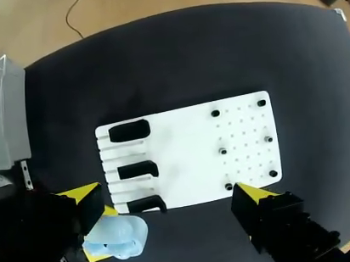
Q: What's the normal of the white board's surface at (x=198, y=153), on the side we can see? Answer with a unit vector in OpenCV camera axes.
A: x=-0.06, y=0.02, z=-1.00
